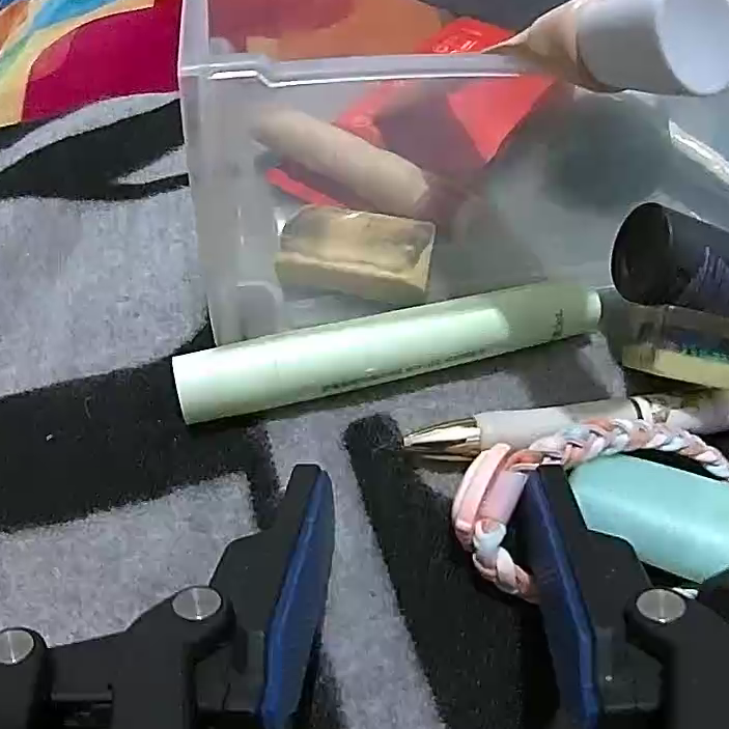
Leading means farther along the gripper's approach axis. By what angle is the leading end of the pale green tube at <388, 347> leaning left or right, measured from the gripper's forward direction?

right by 68°

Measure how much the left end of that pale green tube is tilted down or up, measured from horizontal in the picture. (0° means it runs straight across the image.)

down by 13°

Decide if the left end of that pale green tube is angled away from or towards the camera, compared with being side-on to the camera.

towards the camera

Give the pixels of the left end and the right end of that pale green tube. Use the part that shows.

<178, 396> and <598, 296>

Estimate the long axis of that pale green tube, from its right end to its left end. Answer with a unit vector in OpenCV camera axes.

(-0.95, 0.23, -0.23)

